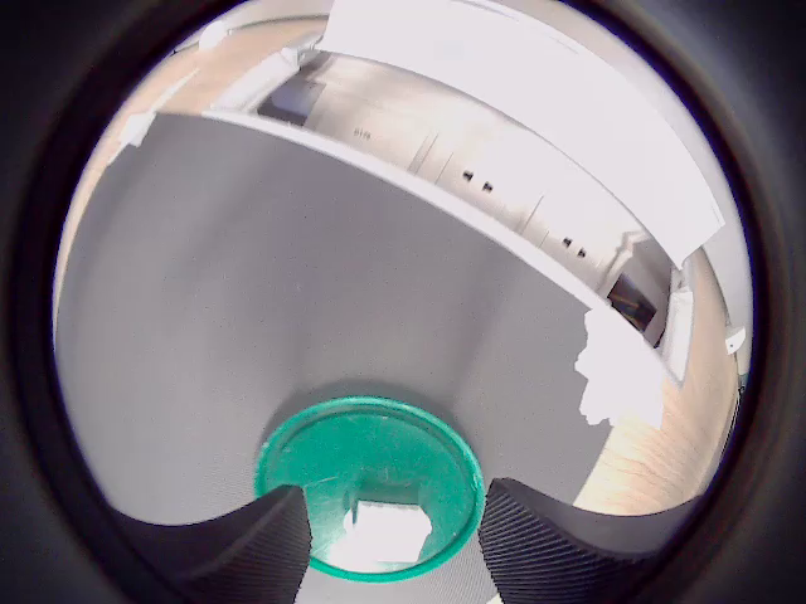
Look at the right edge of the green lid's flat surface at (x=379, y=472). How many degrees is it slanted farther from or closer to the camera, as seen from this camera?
4° farther from the camera.
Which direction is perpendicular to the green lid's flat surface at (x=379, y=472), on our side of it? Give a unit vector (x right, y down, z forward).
(0.13, -0.18, -0.97)
